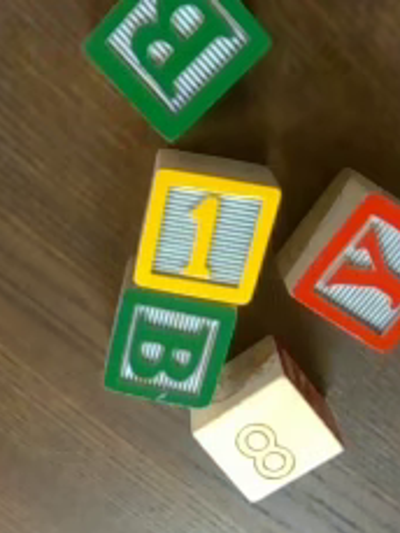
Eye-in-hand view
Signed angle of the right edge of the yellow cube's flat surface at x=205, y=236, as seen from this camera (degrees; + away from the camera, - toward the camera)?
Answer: 3
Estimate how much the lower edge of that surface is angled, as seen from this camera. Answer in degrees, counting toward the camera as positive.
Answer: -14
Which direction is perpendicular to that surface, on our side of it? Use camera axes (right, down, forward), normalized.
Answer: [0.04, 0.28, -0.96]
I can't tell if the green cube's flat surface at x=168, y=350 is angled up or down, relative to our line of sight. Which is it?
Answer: Down.
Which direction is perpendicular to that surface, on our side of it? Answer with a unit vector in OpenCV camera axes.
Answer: [0.03, 0.27, -0.96]
